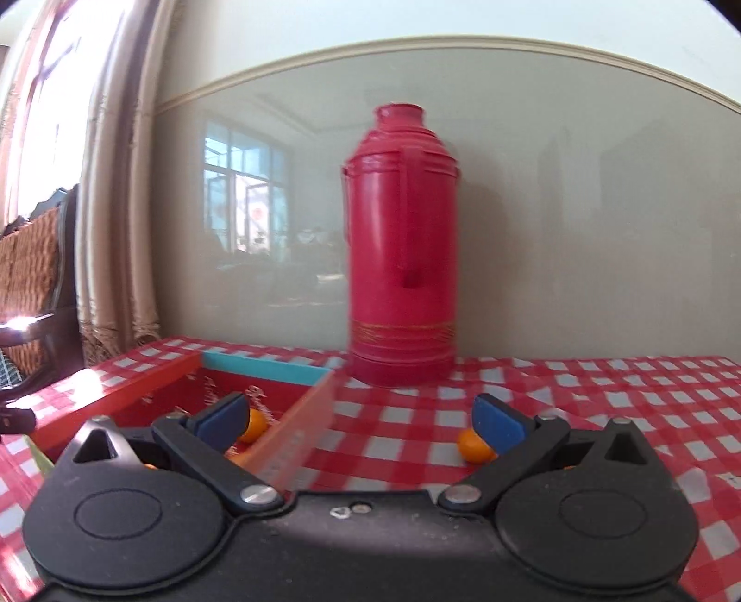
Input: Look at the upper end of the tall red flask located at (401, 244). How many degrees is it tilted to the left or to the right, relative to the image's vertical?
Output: 0 degrees
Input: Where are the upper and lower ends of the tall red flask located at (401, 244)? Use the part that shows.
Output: (398, 103) and (400, 387)
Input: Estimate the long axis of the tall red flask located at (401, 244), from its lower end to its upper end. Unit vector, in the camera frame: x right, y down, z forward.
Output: [-0.01, -0.98, -0.21]
